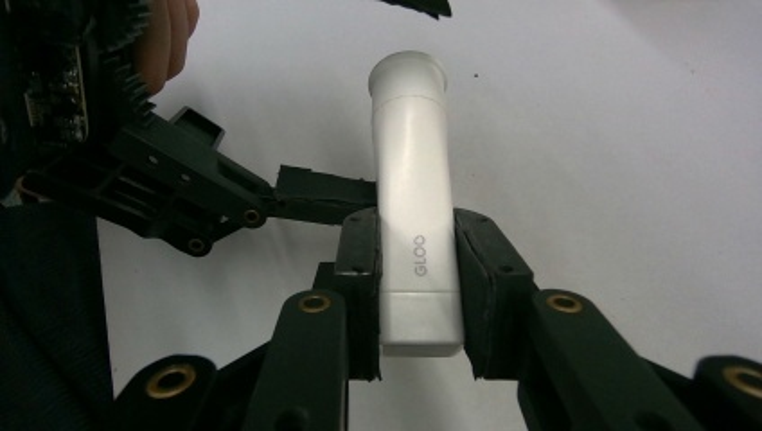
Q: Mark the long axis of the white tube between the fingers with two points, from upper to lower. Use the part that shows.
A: column 404, row 52 and column 423, row 355
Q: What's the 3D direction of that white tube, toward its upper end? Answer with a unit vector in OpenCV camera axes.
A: (-0.03, -0.93, 0.36)
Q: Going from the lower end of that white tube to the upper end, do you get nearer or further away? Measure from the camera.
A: further away
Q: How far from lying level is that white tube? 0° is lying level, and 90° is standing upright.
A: 7 degrees
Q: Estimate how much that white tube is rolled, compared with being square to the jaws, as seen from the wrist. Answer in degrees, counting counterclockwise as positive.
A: 2
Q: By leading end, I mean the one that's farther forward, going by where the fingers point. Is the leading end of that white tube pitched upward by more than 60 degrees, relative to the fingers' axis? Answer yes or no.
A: no
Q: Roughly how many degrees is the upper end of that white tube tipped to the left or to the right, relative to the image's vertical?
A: 3 degrees left
